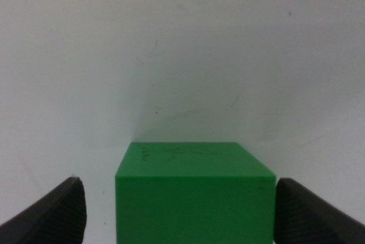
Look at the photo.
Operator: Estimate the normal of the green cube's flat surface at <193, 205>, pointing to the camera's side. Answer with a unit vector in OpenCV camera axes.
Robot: x=0.12, y=0.13, z=-0.98
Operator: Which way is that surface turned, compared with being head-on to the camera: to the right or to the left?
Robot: right
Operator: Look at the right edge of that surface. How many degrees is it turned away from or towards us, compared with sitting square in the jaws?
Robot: 3 degrees away
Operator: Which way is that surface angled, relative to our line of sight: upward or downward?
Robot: down
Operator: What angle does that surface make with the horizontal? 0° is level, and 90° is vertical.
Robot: 3 degrees
